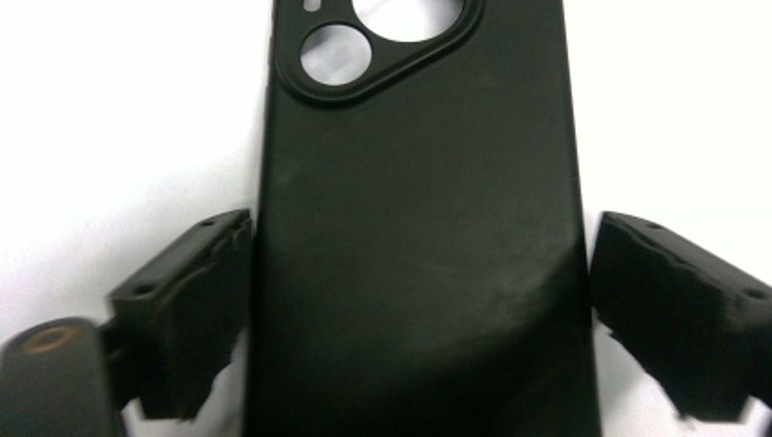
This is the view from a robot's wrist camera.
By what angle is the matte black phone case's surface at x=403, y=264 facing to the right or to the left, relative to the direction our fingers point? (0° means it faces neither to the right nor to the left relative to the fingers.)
2 deg left.
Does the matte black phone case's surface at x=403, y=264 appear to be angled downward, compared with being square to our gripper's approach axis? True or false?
False.
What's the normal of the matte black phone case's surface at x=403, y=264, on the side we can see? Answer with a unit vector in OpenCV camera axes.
x=-0.03, y=-0.12, z=-0.99
